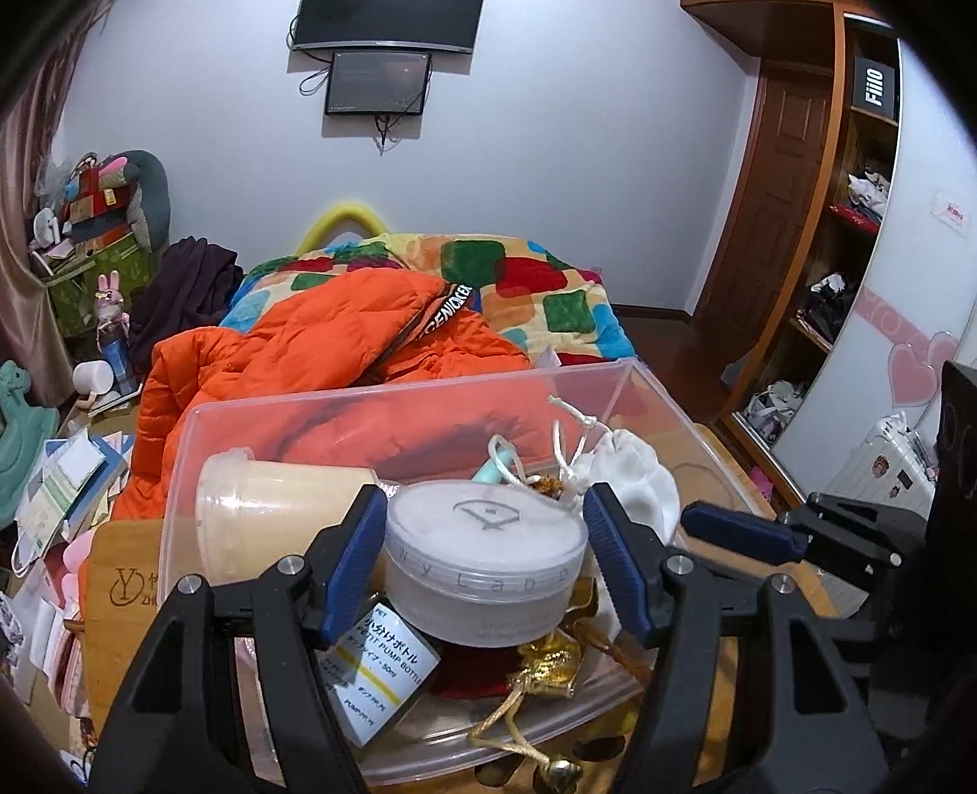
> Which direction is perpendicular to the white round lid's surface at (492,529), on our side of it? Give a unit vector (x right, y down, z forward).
[0.10, -0.94, -0.31]
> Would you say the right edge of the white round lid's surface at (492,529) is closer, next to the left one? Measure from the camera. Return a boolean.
False
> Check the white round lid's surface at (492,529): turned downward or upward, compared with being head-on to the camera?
Upward.
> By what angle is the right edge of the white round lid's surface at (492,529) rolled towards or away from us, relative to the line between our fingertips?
5° away from us.
